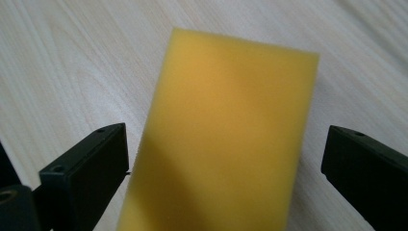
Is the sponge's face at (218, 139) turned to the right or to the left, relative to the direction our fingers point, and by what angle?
8° left
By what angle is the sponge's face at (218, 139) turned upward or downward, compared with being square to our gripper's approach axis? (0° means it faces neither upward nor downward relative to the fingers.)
24° up
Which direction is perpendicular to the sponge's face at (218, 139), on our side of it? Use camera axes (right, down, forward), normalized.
[-0.11, -0.11, -0.99]
